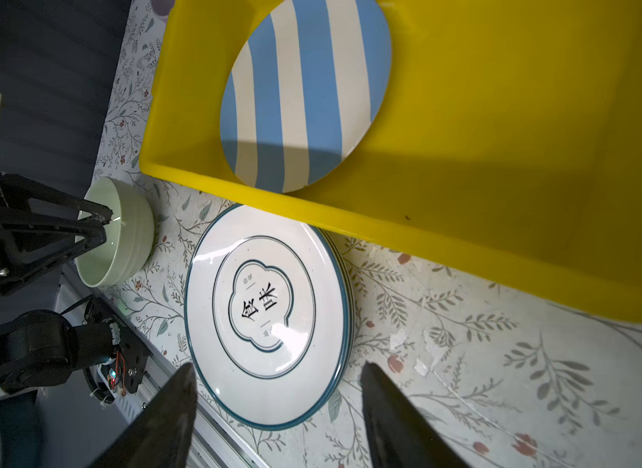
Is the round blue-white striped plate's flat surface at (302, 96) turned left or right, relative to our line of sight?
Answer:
Left.
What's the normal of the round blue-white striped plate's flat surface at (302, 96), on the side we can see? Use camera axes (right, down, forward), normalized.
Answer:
x=-0.44, y=-0.07, z=-0.89
